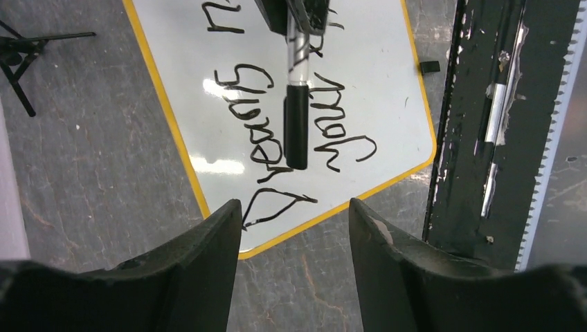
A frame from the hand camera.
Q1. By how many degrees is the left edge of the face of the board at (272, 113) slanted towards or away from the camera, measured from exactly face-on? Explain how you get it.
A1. Normal (right, down, forward): x=0.44, y=0.01, z=-0.90
Result: 23° towards

